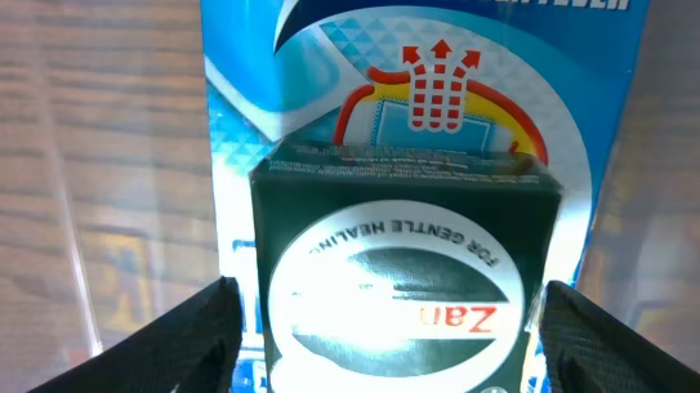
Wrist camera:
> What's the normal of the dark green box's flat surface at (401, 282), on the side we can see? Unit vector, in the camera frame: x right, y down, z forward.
[-0.08, 0.39, -0.92]
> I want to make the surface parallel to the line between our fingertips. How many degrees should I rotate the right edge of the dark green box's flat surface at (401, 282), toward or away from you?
turn it toward me by 1 degree
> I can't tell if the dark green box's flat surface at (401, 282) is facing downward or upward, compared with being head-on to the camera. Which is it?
down
